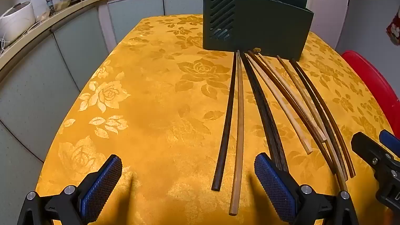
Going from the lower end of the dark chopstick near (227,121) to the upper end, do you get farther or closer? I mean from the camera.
farther
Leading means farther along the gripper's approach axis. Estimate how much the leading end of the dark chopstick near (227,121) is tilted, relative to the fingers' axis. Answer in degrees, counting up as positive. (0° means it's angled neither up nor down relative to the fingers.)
33
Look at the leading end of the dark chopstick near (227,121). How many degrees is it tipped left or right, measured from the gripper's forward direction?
19 degrees right
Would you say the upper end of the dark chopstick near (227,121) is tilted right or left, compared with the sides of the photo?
right
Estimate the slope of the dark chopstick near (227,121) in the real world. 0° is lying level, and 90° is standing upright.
1 degree
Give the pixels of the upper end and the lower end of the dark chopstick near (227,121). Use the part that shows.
(235,51) and (215,191)
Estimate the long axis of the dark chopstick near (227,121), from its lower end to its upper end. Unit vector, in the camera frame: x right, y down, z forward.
[0.22, -0.72, 0.66]
